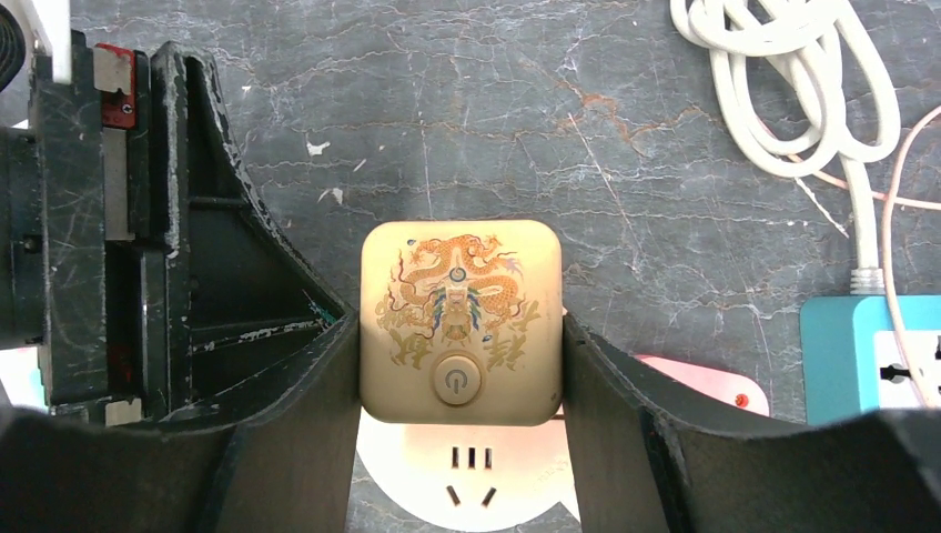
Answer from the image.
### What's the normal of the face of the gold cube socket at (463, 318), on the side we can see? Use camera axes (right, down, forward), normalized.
(-0.07, -0.13, -0.99)

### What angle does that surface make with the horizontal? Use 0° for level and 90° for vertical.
5°.

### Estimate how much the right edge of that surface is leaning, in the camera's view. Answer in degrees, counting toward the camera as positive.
5

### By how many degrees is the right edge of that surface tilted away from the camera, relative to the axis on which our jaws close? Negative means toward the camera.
-4

